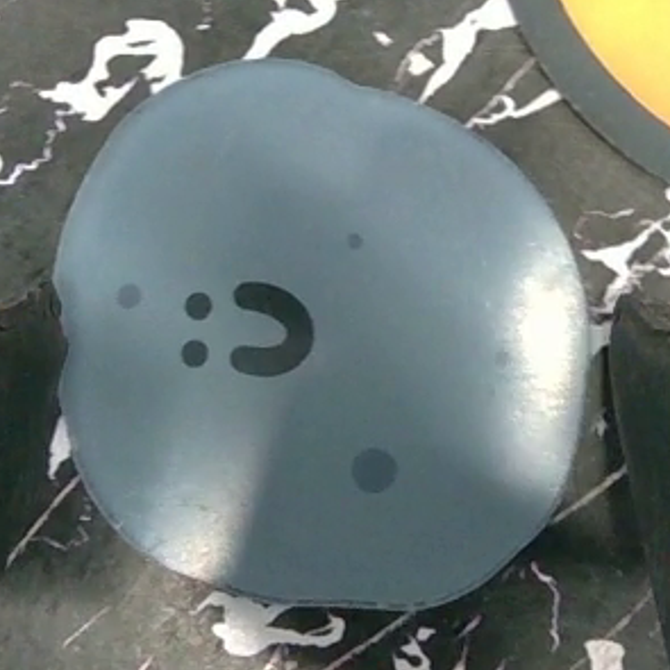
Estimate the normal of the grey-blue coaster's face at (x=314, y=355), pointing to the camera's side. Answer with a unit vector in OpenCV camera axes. (-0.09, 0.05, -0.99)
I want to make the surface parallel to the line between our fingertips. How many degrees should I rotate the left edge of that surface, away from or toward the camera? Turn it toward the camera by 3 degrees.
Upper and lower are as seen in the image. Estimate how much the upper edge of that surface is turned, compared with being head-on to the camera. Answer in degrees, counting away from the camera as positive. -4
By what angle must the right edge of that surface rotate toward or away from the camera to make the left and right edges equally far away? Turn it away from the camera by 6 degrees.
